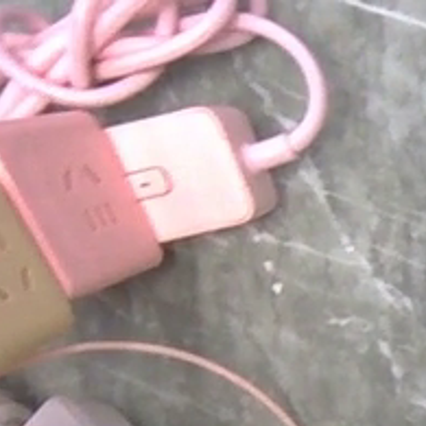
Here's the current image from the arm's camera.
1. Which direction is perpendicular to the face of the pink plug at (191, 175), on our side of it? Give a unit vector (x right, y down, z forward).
x=-0.44, y=0.15, z=-0.89
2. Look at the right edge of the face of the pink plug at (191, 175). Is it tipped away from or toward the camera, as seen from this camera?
Toward.
